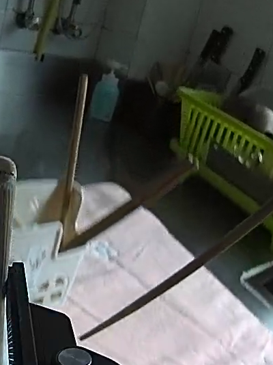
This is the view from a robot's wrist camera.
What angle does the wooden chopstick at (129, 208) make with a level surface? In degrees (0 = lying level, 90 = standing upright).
54 degrees.
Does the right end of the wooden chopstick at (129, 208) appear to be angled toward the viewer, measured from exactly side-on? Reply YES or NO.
YES
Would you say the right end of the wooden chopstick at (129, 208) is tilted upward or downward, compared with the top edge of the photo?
Up.
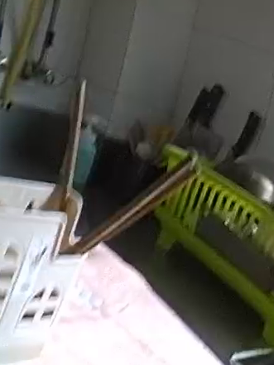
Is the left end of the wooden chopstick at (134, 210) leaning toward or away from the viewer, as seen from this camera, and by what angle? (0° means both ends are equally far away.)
8 degrees away.
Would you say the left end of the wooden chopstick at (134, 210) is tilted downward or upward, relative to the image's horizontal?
Down.
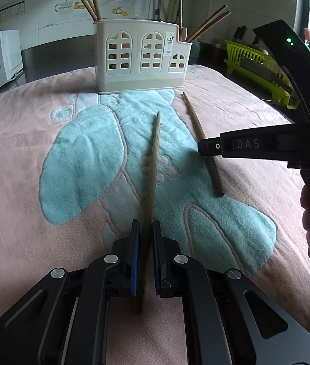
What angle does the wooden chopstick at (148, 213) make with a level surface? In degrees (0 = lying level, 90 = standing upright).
1 degree.
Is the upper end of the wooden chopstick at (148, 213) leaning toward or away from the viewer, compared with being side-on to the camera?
Away.
